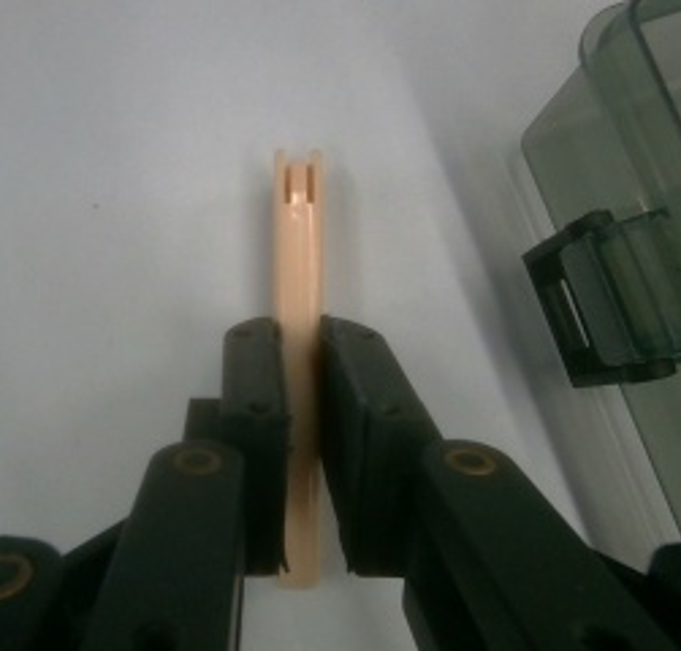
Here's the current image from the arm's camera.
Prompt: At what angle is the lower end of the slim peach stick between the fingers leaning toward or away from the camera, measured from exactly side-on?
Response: Toward by 1°.

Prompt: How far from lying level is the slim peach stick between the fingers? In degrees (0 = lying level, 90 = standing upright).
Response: 2°.

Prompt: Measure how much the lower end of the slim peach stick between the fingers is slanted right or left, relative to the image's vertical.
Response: Right by 1°.

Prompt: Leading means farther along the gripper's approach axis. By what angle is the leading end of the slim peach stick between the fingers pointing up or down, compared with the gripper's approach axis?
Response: Up by 68°.

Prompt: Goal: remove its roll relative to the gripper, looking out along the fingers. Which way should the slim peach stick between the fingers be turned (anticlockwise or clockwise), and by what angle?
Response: Turn it clockwise by 1°.

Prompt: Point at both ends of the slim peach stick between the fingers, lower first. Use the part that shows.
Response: (x=306, y=587) and (x=296, y=152)

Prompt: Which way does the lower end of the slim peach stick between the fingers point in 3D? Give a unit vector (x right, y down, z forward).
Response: x=0.03, y=1.00, z=-0.07

